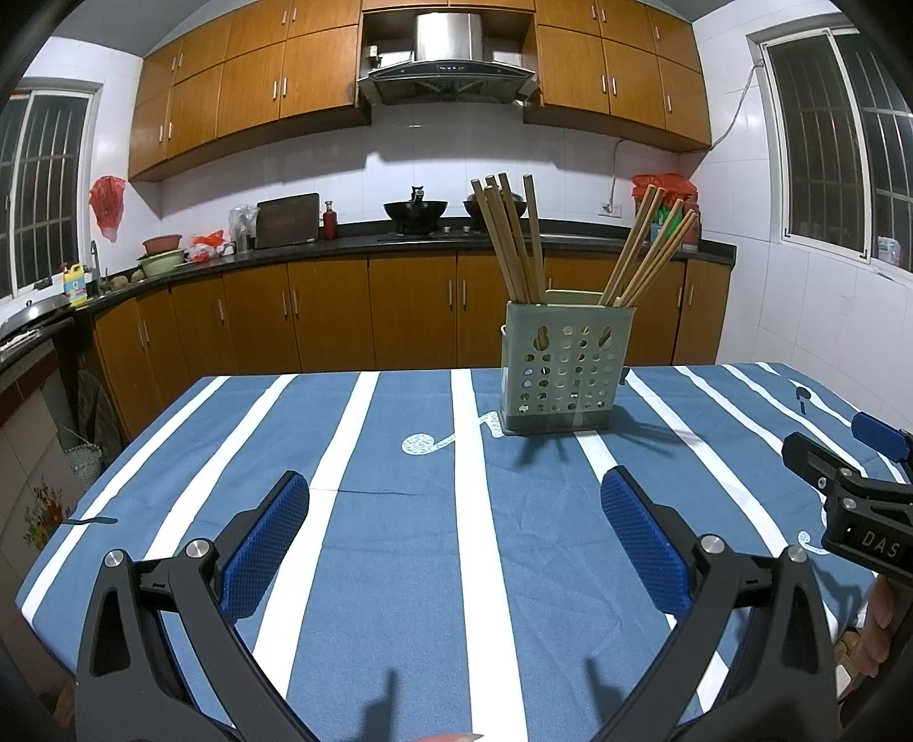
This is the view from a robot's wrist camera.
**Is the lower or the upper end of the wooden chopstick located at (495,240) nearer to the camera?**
upper

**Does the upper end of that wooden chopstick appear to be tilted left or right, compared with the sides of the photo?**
left

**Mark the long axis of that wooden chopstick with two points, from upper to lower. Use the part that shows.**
(474,179) and (515,302)

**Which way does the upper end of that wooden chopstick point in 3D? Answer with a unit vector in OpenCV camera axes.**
[-0.33, -0.66, -0.67]

